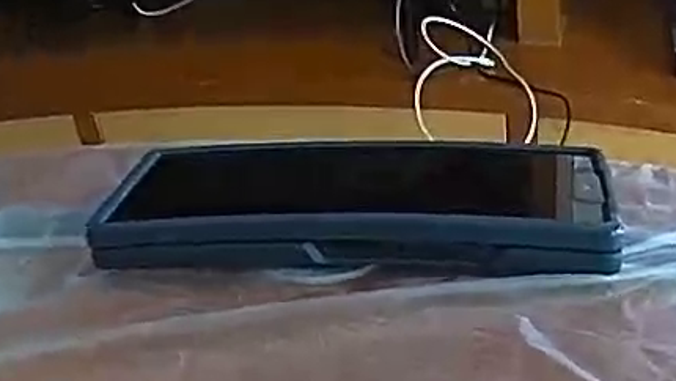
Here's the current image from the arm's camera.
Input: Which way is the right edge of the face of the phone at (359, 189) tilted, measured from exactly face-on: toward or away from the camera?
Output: Toward
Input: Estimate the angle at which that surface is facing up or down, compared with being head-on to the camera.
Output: 65 deg up
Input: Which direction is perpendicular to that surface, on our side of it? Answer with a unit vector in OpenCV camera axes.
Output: x=-0.10, y=-0.90, z=-0.42
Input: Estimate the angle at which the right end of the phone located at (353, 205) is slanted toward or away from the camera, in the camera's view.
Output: 11 deg toward
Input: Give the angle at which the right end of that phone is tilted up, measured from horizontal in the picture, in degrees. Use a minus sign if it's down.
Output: -1
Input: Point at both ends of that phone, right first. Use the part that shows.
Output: (619, 221) and (85, 211)
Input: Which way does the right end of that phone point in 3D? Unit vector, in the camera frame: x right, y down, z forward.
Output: x=0.98, y=0.00, z=-0.20
